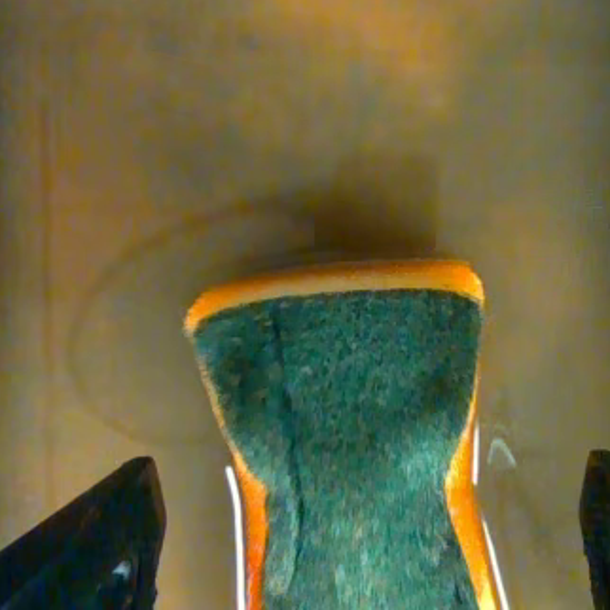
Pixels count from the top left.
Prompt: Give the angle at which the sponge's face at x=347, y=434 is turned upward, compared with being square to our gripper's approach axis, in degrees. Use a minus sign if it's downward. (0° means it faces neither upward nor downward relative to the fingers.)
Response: 23

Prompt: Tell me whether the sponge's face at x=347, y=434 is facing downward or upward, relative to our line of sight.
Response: Downward

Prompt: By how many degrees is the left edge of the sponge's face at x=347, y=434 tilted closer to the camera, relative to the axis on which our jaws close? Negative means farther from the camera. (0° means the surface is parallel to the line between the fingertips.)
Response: 1

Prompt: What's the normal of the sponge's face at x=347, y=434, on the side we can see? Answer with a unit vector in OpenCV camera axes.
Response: (-0.10, 0.12, -0.99)

